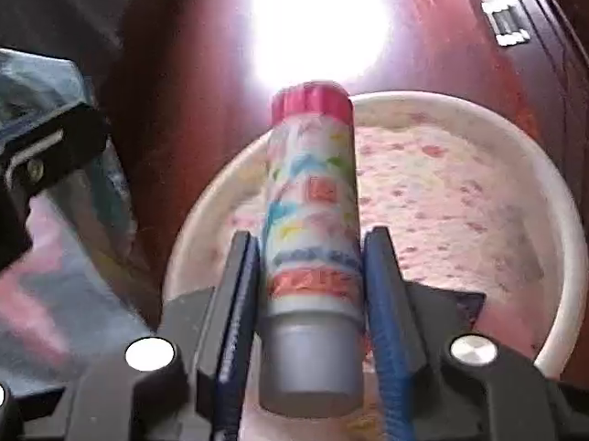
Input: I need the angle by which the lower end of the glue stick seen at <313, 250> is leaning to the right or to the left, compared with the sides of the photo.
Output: 0 deg
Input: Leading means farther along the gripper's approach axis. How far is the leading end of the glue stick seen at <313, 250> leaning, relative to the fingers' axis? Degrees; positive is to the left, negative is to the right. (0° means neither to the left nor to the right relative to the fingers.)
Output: 0
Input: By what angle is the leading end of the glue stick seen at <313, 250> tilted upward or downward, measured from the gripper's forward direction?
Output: 29 deg upward
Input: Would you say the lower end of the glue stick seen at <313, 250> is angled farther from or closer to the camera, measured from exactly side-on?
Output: closer to the camera
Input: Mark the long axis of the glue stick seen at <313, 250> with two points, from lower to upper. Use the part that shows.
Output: <313, 417> and <312, 82>
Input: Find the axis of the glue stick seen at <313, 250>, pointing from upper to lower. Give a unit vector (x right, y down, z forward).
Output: x=-0.02, y=0.83, z=-0.56
